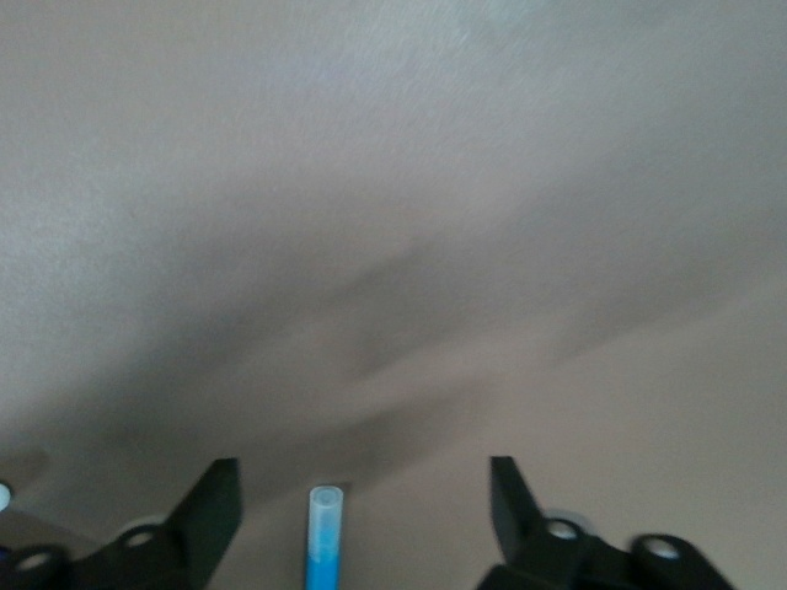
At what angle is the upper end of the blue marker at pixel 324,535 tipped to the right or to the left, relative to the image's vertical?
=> 4 degrees right.
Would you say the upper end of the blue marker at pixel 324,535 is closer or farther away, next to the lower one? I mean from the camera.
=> Closer.
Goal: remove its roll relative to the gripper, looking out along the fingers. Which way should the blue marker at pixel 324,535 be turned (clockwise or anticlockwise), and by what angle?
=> Turn it 6 degrees anticlockwise.
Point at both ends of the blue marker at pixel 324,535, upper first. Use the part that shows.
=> 328,486 and 320,589
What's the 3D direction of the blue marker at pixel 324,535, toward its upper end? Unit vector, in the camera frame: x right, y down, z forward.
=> x=0.09, y=-0.99, z=-0.15
